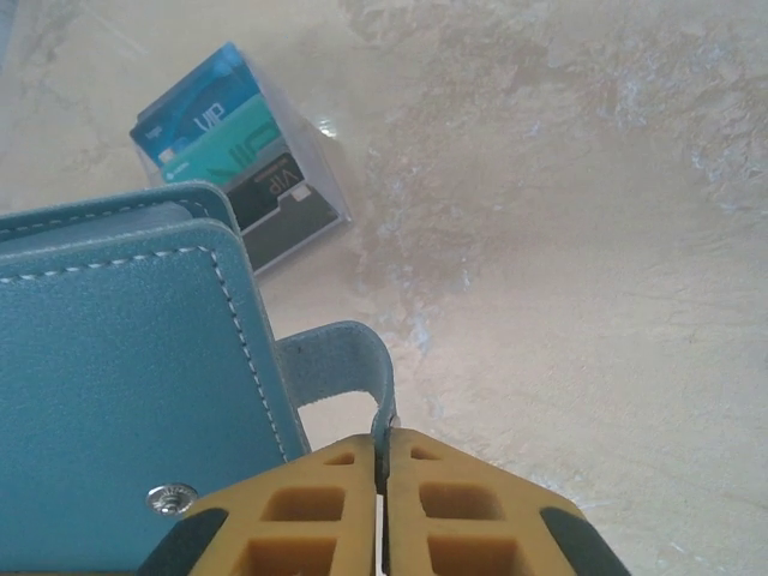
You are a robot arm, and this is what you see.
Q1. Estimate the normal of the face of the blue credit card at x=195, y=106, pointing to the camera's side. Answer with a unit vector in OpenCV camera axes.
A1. [-0.04, 0.39, -0.92]

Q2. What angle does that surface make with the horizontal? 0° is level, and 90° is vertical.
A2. 39°

